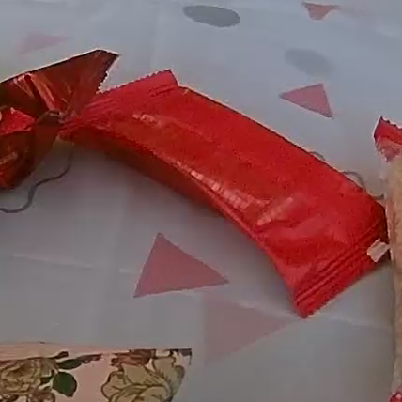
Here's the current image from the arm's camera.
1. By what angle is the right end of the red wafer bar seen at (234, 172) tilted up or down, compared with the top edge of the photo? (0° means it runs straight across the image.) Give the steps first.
Ends: right (374, 270); left (86, 85)
Result: 33° down
